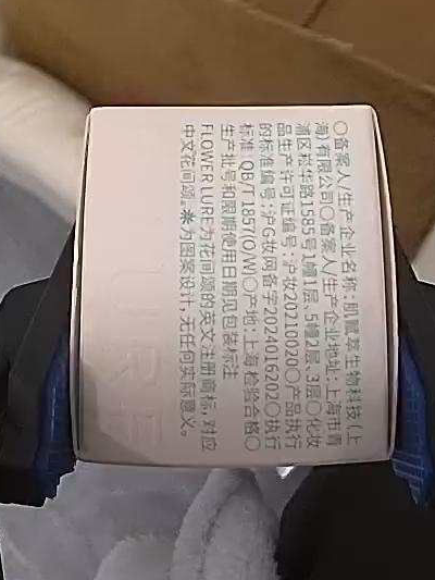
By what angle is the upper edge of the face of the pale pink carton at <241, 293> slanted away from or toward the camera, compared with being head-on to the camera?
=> Away by 5°.
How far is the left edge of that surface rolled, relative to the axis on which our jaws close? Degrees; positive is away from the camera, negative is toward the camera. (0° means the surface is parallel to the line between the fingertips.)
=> 4
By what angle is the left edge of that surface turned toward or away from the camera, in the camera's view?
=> Away by 2°.
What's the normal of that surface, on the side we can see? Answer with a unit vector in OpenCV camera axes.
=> (-0.06, -0.09, -0.99)
